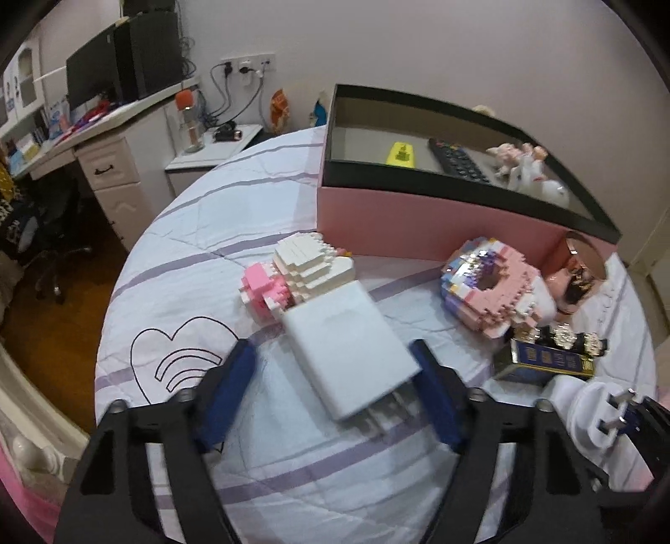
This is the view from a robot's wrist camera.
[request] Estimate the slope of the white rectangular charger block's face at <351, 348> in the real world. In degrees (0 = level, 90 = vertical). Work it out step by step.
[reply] Normal (right, down, forward): x=0.02, y=-0.56, z=-0.83
Up: x=0.07, y=-0.62, z=-0.78
Result: 6 deg.
